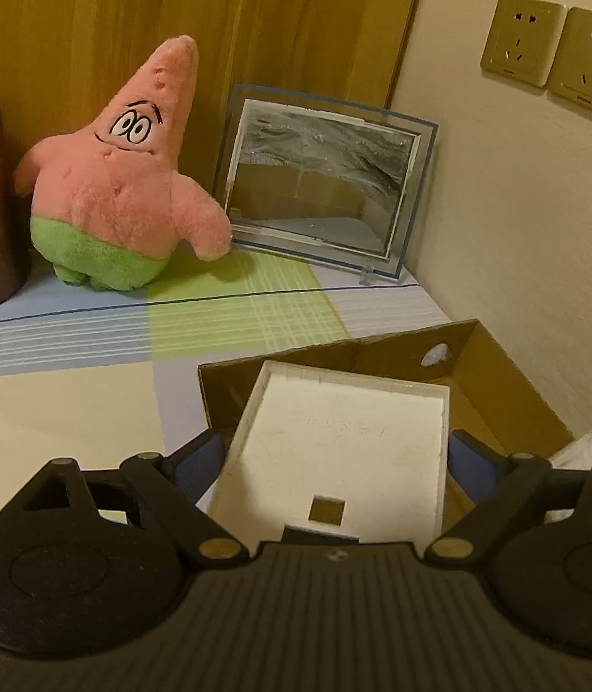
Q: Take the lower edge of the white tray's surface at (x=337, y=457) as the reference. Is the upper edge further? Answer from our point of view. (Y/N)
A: Y
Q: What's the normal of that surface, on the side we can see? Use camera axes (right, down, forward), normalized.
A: (-0.12, -0.68, -0.72)
